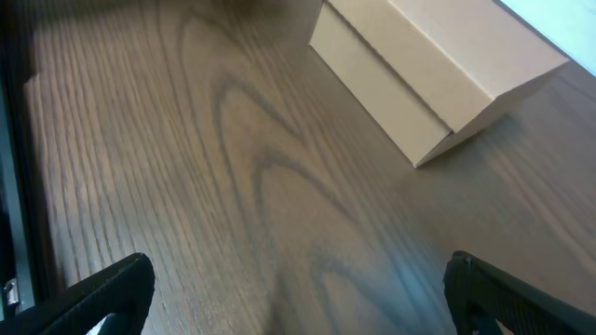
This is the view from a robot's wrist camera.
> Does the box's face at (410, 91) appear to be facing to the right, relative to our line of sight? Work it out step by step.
Normal (right, down, forward): (-0.83, 0.39, -0.40)
Result: No.
